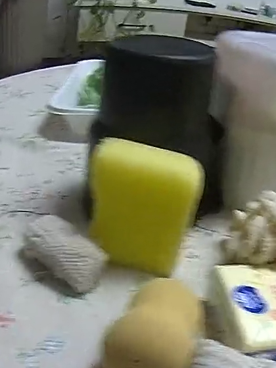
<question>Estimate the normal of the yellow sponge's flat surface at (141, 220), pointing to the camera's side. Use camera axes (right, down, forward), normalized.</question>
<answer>x=-0.20, y=0.41, z=-0.89</answer>
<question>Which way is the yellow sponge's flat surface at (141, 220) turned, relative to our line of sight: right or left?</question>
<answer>Left</answer>
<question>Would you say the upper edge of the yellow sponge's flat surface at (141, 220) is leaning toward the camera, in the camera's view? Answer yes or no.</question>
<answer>Yes</answer>
